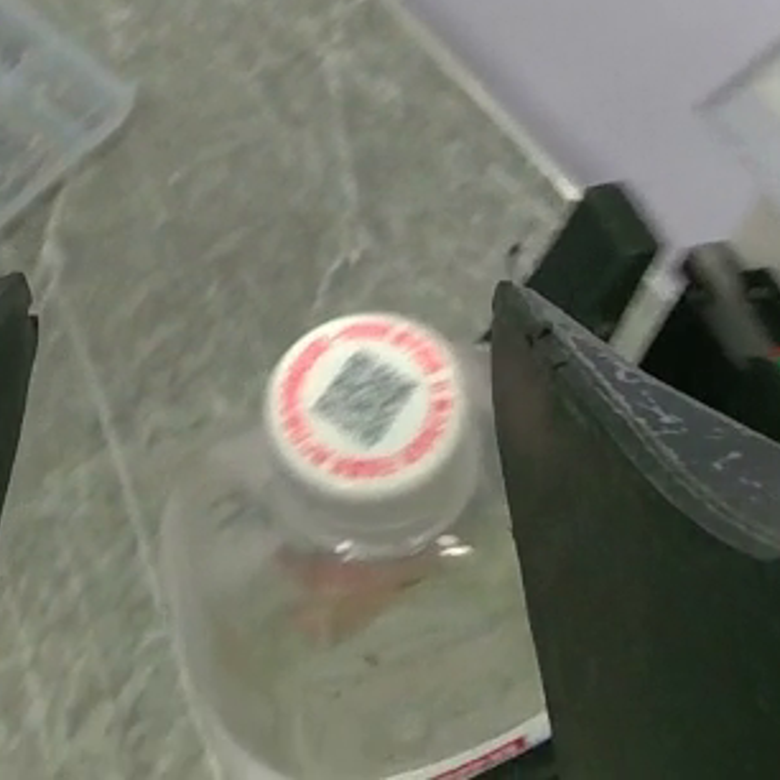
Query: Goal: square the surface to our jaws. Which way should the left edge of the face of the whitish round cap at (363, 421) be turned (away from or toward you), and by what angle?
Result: turn it 2 degrees toward me
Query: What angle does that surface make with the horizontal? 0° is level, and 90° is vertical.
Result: 27 degrees
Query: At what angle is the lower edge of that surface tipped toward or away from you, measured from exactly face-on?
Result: 7 degrees toward me
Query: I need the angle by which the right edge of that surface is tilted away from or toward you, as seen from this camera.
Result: 1 degree away from me
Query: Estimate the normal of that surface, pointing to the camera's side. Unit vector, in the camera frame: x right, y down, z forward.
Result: x=0.03, y=-0.16, z=-0.99
